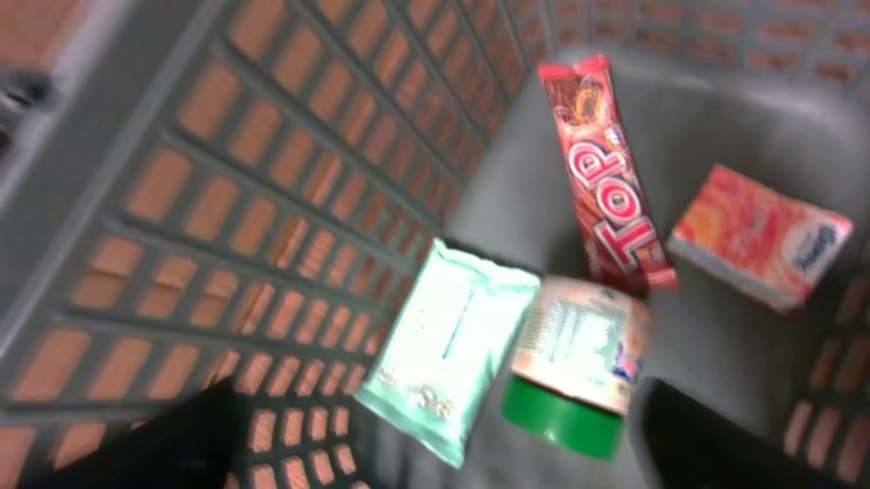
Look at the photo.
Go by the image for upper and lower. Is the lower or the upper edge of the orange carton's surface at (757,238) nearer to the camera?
Lower.
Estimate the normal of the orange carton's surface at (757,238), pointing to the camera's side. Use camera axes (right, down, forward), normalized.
[-0.35, -0.32, -0.88]
